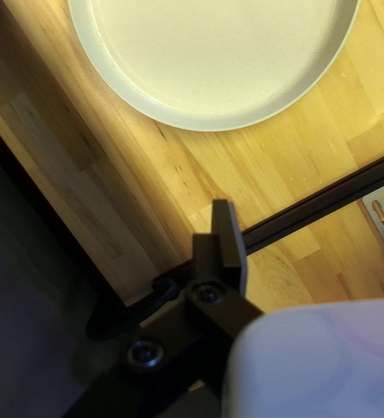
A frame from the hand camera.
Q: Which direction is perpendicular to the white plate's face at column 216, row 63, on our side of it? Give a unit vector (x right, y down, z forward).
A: x=-0.04, y=0.30, z=-0.95
